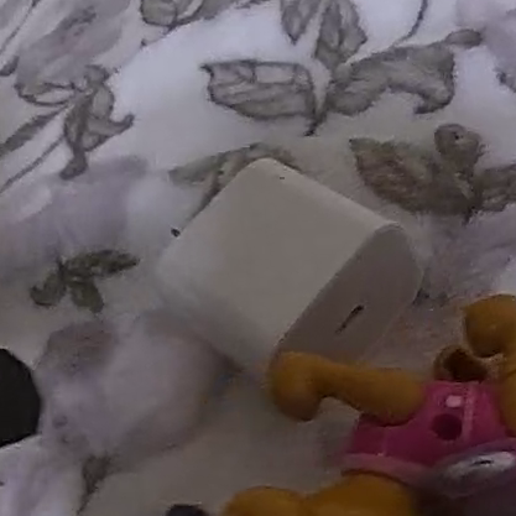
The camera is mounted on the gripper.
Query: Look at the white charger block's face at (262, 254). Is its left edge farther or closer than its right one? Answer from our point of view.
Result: farther
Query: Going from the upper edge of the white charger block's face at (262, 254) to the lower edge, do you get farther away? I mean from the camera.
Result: no
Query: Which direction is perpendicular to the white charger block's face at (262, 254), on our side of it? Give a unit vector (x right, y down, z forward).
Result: [-0.44, -0.55, -0.71]
